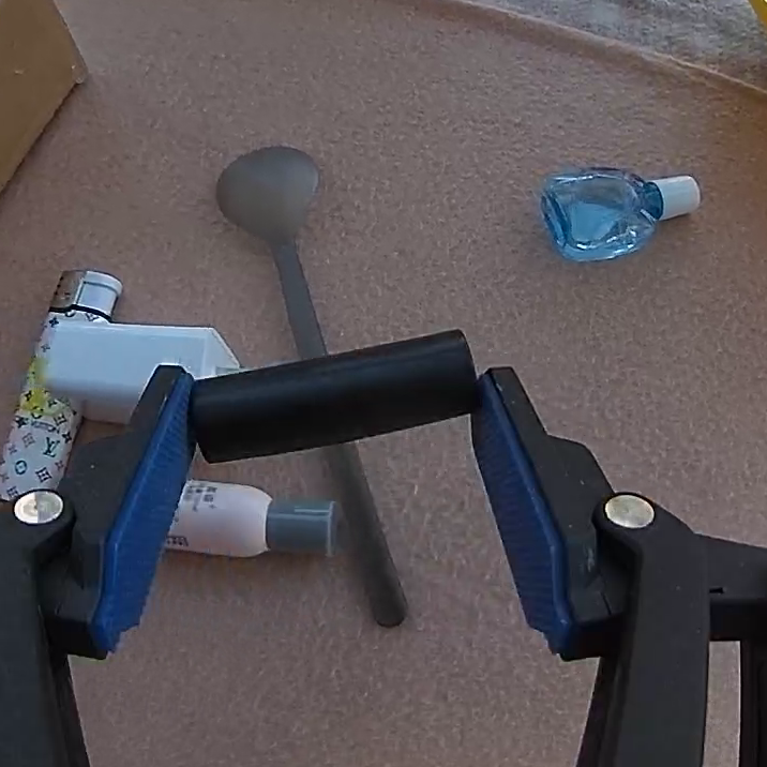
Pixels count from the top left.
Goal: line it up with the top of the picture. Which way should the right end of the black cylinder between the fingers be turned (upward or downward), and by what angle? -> Turn it 12 degrees down.
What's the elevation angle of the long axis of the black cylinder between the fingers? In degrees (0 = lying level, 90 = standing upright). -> 0 degrees.
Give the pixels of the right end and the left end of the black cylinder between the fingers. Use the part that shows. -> <475, 369> and <189, 428>
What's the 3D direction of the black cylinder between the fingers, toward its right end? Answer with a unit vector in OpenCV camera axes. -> [0.98, -0.22, 0.03]
